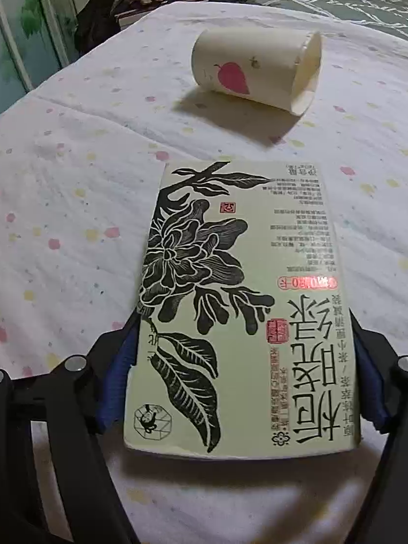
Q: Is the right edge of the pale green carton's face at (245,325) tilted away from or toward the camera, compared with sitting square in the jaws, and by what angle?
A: toward by 1°
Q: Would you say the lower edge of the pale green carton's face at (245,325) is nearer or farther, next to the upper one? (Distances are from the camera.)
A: nearer
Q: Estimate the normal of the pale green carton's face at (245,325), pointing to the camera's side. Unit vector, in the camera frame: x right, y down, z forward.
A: (-0.12, -0.46, -0.88)
